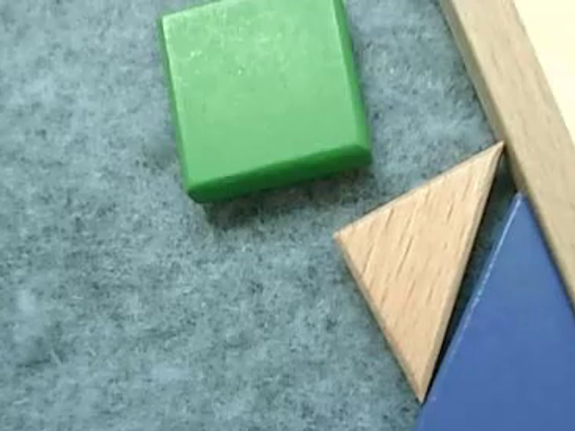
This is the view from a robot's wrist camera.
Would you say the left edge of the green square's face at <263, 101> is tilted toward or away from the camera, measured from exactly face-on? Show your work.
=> Normal (right, down, forward): x=-0.18, y=-0.28, z=-0.94
Result: Away from the camera.
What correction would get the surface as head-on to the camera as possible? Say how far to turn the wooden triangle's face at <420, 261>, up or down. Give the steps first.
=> Normal (right, down, forward): x=-0.19, y=-0.30, z=-0.93
Result: Turn it 14 degrees down.
